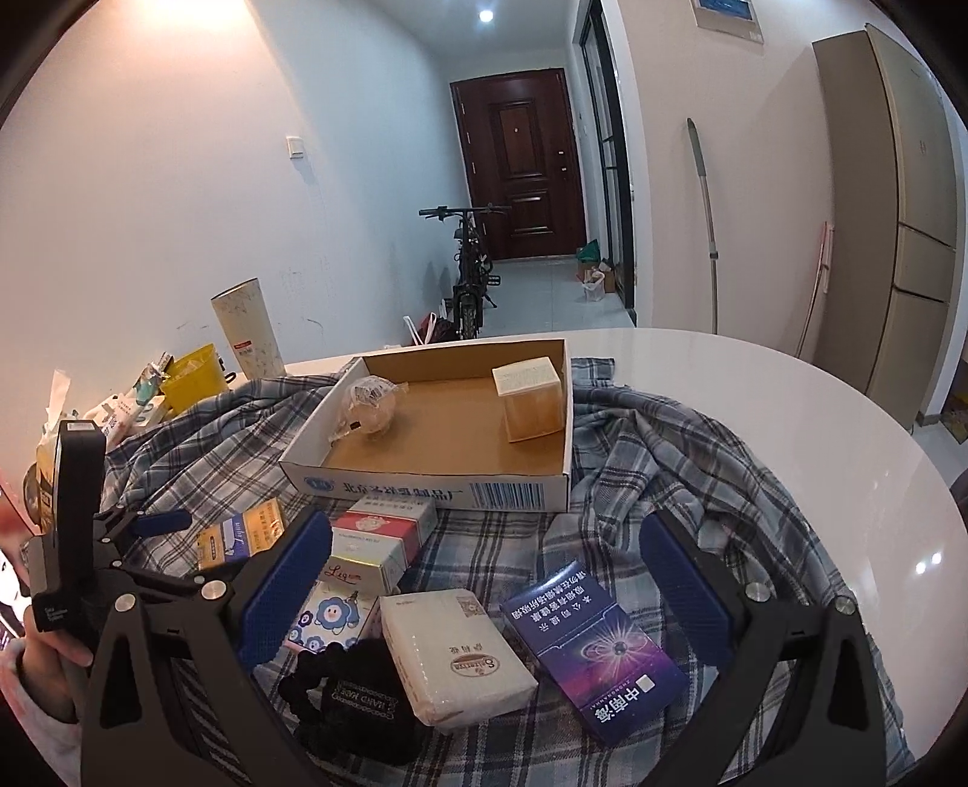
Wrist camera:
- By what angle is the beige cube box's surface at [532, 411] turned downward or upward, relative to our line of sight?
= down by 36 deg
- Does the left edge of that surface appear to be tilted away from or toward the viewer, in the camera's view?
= toward
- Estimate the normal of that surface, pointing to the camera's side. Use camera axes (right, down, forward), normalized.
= [0.09, 0.53, -0.84]
